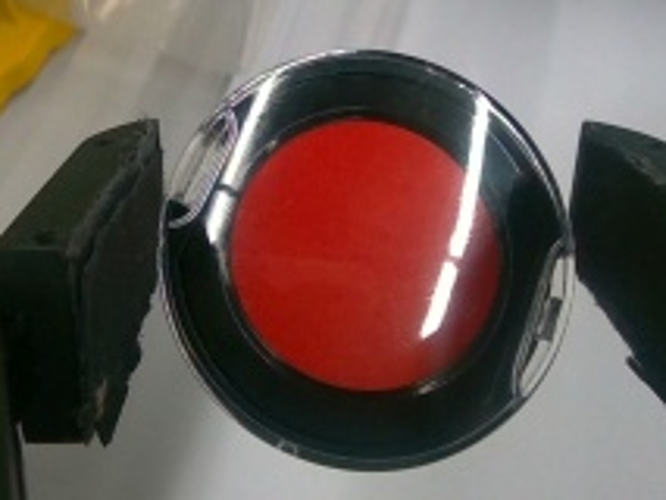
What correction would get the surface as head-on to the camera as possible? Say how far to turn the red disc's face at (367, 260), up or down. Turn it 8 deg down
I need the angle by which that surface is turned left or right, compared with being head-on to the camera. 9 deg right
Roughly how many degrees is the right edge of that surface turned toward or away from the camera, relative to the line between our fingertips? 4 deg away from the camera
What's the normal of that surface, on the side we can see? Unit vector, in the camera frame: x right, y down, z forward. (0.10, -0.15, -0.98)
